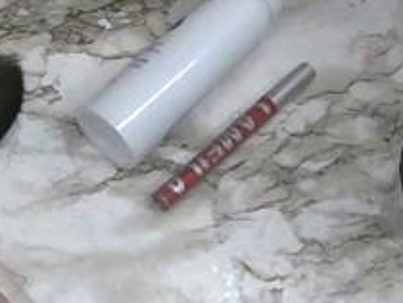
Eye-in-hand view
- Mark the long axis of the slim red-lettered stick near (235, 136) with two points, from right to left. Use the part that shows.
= (312, 67) and (157, 205)
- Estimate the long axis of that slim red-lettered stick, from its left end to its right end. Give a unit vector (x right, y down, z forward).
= [0.69, -0.60, 0.41]
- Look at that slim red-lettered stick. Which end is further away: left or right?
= the right end
